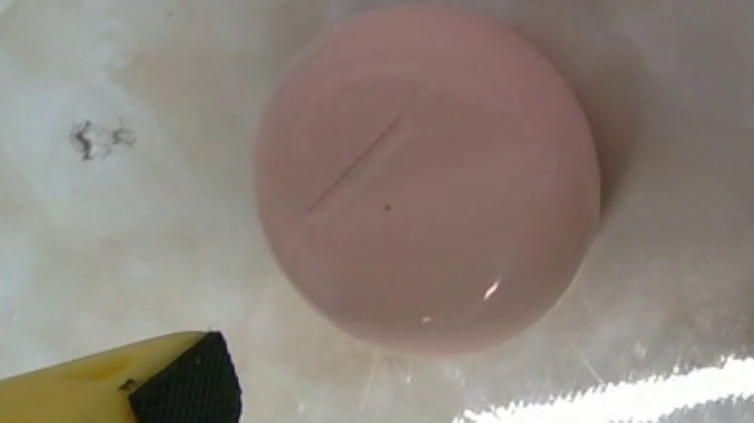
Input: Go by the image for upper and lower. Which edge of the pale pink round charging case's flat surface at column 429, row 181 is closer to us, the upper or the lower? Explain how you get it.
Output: Normal (right, down, forward): [-0.48, 0.28, -0.83]
Result: the upper edge
